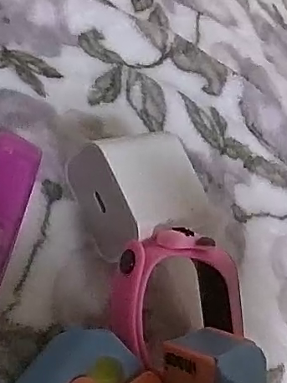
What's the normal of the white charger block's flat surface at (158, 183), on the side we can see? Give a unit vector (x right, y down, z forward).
[0.56, -0.45, -0.70]
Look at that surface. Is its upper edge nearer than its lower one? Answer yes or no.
no
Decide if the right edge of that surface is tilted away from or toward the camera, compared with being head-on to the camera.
away
